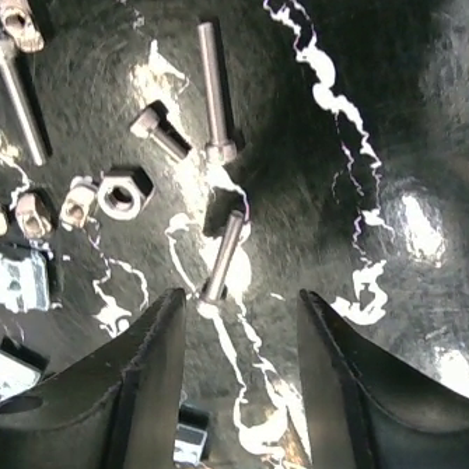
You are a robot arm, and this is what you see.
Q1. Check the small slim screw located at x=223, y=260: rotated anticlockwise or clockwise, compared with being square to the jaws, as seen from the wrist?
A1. clockwise

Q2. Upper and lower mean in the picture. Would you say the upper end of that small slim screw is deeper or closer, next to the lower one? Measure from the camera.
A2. closer

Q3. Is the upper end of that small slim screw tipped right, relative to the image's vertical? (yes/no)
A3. yes

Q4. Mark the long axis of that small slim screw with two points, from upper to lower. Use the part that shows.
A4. x=239, y=211 and x=206, y=309

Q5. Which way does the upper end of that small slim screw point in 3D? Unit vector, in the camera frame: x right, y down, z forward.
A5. x=0.28, y=-0.81, z=-0.51

